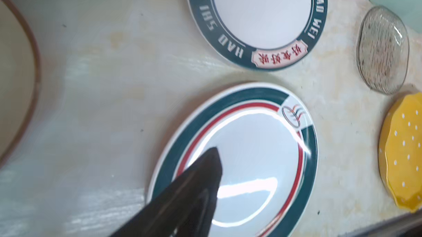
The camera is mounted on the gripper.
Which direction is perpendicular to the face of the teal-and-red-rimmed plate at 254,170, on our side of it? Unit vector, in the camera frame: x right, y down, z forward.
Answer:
(0.23, 0.19, -0.95)
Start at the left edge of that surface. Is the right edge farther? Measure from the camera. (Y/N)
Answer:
Y
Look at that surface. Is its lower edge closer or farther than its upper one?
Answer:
farther
